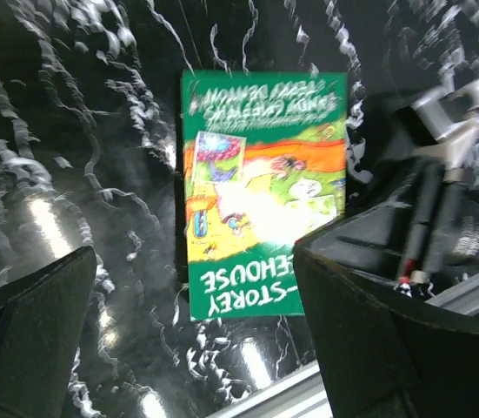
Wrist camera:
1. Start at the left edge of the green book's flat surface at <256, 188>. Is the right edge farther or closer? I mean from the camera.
farther
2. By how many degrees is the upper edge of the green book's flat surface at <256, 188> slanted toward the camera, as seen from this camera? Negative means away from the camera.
3
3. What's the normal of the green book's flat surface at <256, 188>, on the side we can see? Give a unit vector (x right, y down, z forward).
x=0.23, y=0.12, z=-0.97
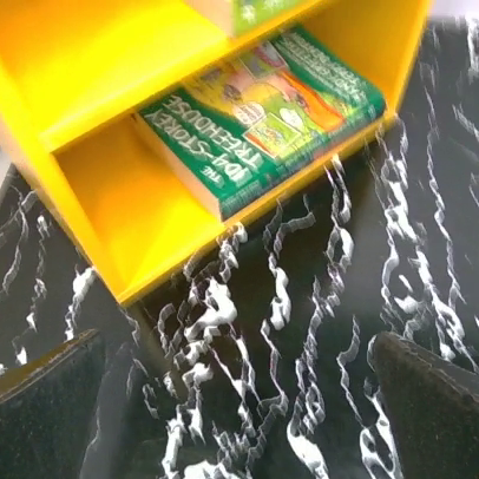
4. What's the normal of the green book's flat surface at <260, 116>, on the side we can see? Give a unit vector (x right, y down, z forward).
x=0.00, y=-0.48, z=-0.88
